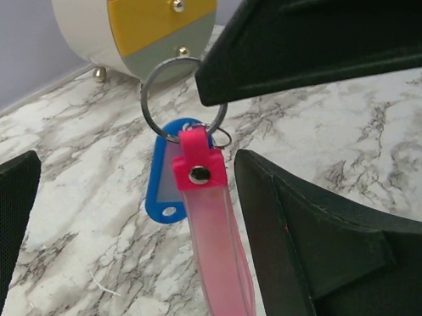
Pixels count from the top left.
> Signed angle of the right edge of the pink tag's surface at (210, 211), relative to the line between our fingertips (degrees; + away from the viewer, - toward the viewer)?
-7
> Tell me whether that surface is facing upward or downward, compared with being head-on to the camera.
down
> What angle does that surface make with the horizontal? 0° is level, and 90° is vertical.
75 degrees
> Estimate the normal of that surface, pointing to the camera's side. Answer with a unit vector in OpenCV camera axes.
(0.04, 0.45, -0.89)
